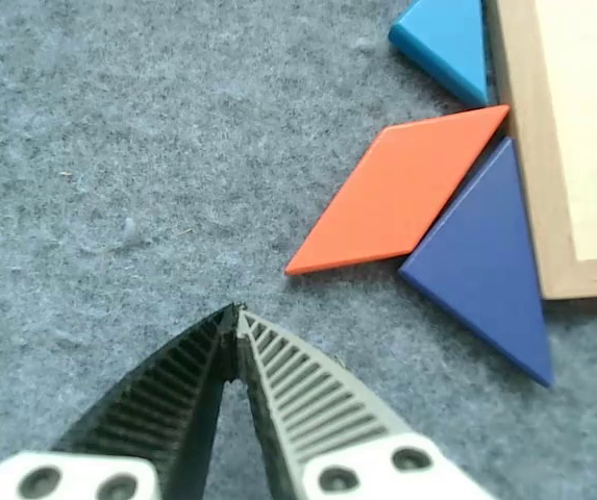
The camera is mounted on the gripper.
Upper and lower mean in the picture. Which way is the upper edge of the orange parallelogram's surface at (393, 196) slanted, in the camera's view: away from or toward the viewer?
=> away from the viewer
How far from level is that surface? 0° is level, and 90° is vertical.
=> 1 degree
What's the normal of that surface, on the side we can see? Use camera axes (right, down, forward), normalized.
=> [-0.05, -0.12, -0.99]
